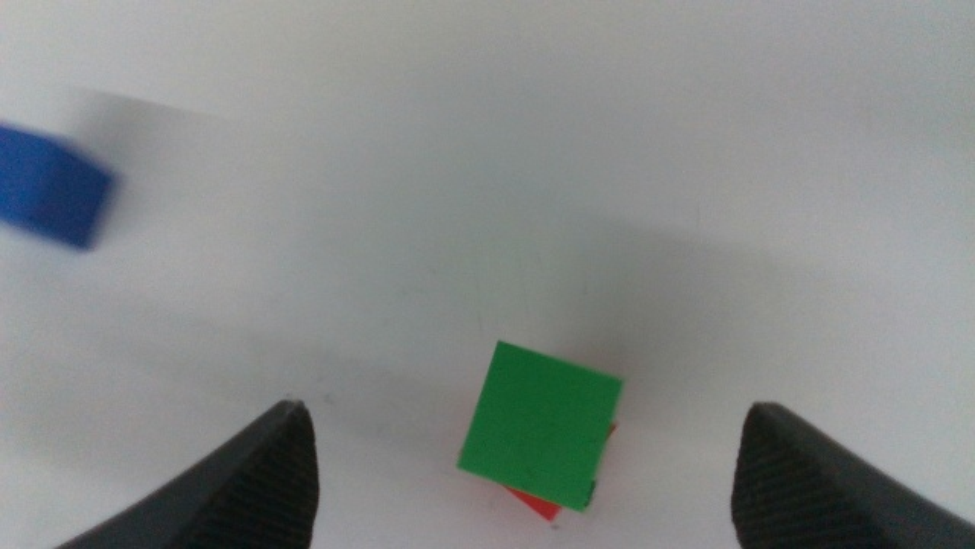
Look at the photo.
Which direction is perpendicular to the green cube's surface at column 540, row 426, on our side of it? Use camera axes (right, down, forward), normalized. x=-0.04, y=-0.25, z=-0.97
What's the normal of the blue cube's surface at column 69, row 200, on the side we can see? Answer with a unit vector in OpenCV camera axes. x=0.97, y=0.23, z=-0.06
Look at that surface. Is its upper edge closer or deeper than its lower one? Closer
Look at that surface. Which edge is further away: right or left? Right
